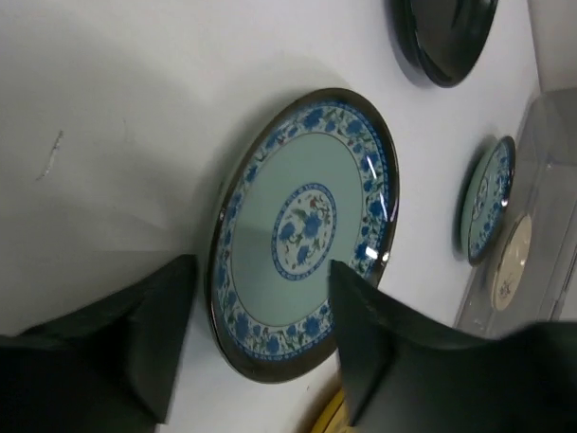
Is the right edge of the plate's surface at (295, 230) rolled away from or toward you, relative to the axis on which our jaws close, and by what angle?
47° away from me
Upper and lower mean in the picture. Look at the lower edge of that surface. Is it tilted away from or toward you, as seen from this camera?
Away from me
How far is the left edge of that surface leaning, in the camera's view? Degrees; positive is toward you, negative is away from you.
52
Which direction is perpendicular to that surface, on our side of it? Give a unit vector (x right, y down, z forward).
(0.75, 0.24, -0.62)
